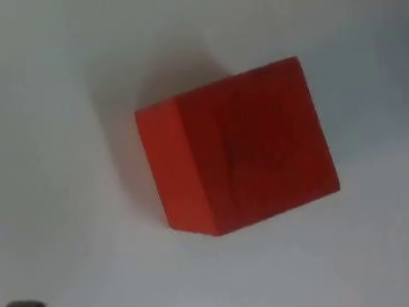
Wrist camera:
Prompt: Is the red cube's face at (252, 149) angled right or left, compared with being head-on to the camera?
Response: right

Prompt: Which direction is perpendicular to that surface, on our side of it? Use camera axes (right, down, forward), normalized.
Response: (0.36, -0.08, -0.93)

